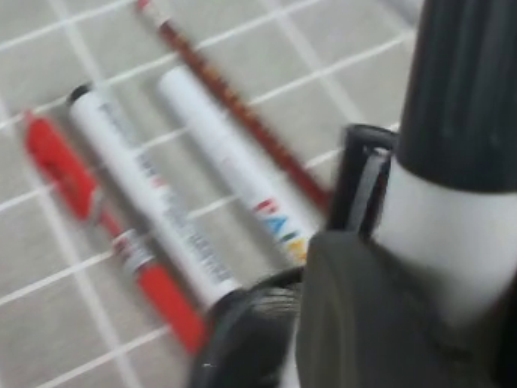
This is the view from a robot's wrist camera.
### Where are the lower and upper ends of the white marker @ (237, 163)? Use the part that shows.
(310, 257) and (166, 72)

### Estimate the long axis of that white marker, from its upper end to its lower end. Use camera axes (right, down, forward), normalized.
[0.57, 0.76, -0.32]

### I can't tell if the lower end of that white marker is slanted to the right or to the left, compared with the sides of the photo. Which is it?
Right.

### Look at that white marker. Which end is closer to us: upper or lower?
Lower.

